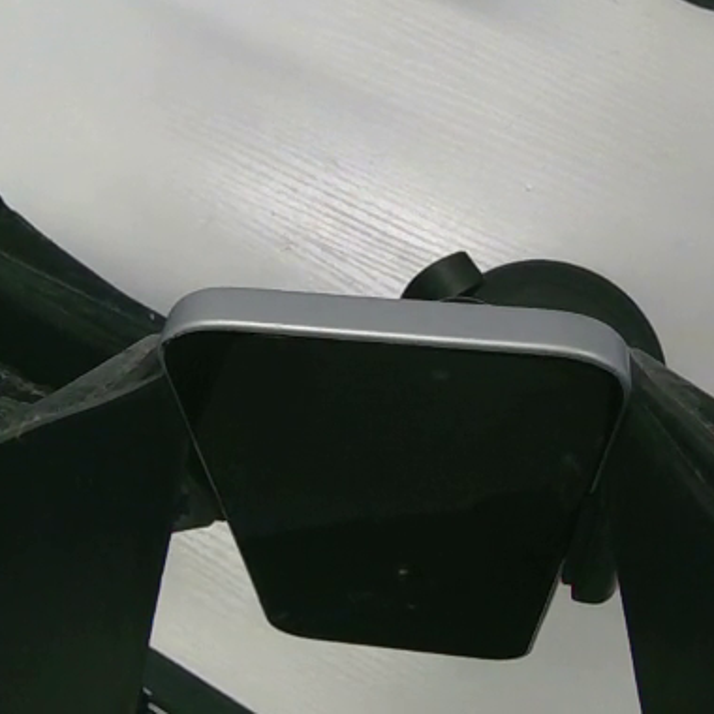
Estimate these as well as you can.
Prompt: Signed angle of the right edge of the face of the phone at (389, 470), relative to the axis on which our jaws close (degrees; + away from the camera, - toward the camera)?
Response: -5

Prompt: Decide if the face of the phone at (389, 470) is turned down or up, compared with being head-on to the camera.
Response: Down.

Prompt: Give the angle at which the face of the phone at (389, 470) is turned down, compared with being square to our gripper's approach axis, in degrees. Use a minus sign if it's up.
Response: -11

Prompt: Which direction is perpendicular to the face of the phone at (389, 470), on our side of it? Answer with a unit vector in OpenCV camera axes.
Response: x=-0.13, y=0.72, z=-0.69

